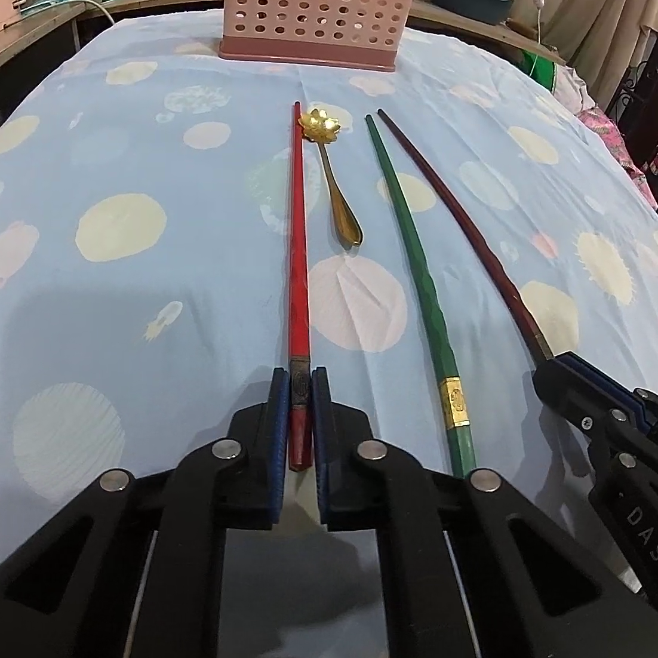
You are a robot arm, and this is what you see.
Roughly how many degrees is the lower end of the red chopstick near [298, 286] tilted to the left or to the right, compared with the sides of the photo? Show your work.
Ends: lower [300, 470]; upper [296, 102]
Result: To the right by 1°
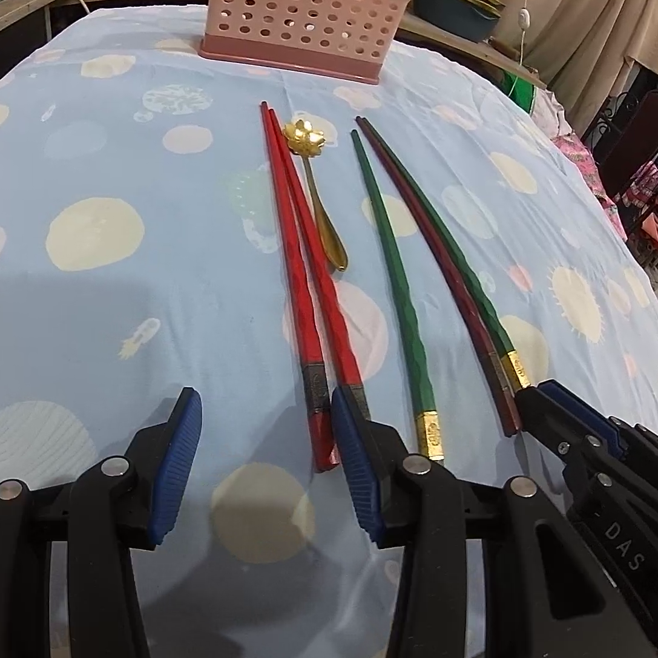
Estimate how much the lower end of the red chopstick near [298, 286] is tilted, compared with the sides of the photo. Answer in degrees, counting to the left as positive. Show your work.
Ends: lower [326, 470]; upper [264, 102]
Result: -10
